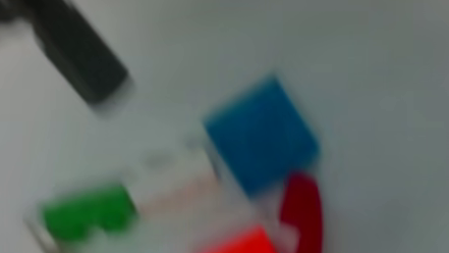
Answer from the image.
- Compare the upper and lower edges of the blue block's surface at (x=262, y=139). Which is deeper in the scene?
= upper
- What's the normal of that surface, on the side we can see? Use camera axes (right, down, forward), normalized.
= x=-0.08, y=-0.31, z=-0.95
